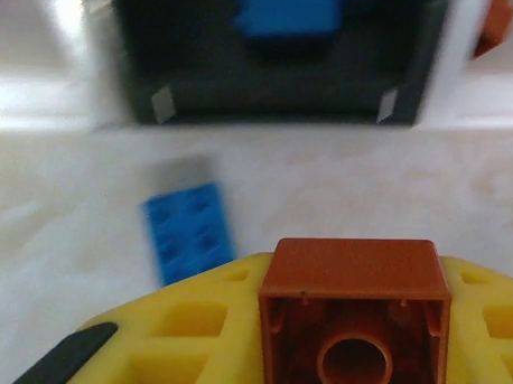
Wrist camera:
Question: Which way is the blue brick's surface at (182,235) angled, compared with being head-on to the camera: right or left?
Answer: left

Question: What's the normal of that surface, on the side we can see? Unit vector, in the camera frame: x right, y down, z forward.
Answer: x=-0.08, y=0.06, z=-1.00

